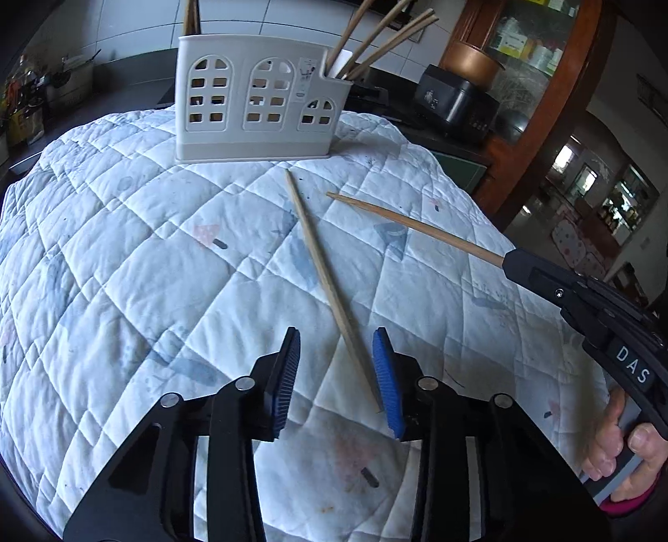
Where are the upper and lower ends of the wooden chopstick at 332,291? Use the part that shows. 284,170 and 381,411
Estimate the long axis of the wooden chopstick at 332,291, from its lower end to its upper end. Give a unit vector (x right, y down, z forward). x=-0.34, y=-0.79, z=0.52
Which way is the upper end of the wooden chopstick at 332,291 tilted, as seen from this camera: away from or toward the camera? Away
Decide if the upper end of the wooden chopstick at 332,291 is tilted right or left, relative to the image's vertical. Left
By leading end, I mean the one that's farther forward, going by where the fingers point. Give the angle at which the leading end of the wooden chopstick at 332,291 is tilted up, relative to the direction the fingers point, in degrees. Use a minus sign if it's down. 41
